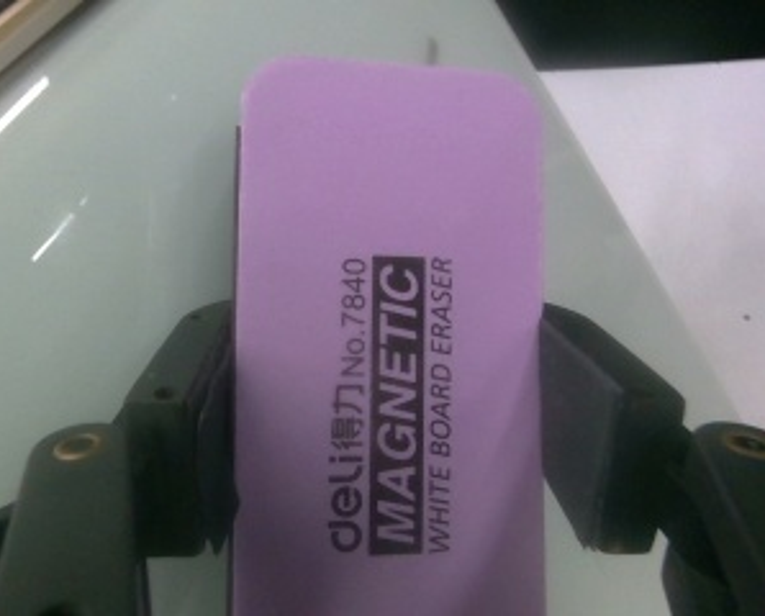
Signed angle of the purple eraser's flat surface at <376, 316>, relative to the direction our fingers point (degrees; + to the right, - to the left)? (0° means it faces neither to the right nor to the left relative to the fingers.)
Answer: 5
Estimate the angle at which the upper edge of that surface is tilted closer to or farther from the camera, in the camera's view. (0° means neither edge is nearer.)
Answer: farther by 5°
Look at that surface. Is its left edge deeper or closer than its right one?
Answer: closer
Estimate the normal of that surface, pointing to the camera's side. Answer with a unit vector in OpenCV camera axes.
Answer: [0.17, -0.10, -0.98]
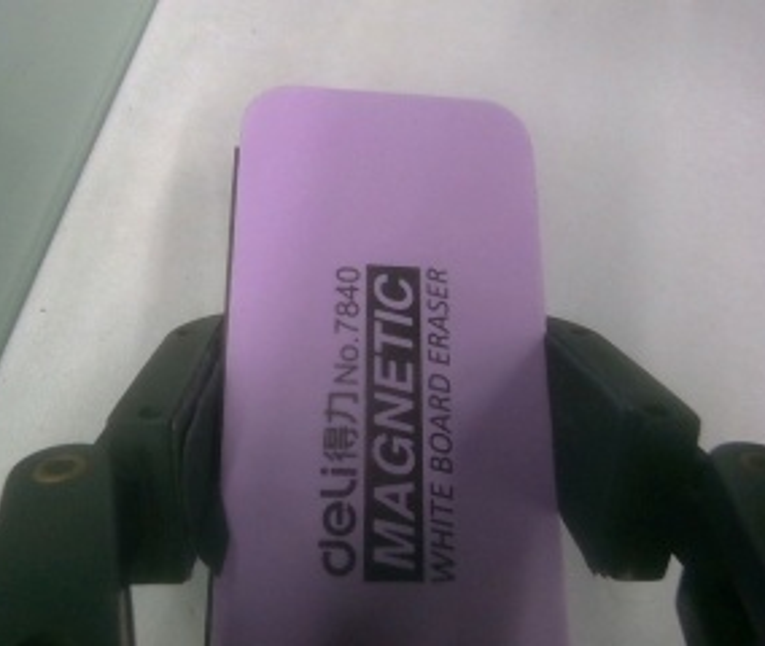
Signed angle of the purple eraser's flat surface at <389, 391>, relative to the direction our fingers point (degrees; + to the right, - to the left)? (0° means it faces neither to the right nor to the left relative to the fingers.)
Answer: 6
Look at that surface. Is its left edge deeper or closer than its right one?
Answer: closer
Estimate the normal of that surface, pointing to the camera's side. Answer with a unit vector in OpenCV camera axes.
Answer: [0.19, -0.23, -0.95]
